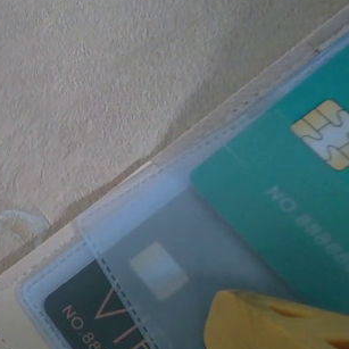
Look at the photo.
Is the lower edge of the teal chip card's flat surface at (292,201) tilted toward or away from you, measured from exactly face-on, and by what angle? Away from me by 5°
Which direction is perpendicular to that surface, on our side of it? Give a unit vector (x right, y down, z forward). (-0.08, 0.04, -1.00)
